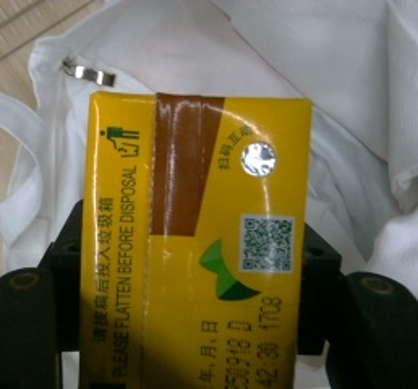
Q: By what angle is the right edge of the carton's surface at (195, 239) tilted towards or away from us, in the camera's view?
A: away from us by 6°
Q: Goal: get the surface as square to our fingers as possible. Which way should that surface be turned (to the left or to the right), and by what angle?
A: turn it to the right by 3°
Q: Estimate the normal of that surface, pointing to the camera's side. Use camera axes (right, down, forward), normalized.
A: x=0.14, y=0.05, z=-0.99
